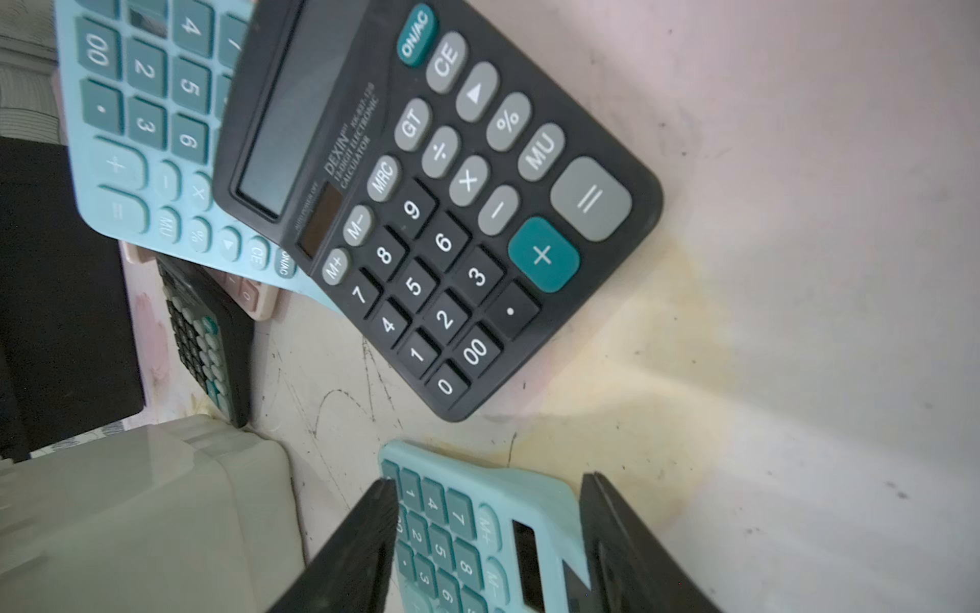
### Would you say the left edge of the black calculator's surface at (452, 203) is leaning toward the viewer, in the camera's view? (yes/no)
No

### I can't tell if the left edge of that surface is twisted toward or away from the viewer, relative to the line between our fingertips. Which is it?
Away

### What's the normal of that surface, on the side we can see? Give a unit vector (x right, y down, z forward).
[-0.36, 0.25, -0.90]

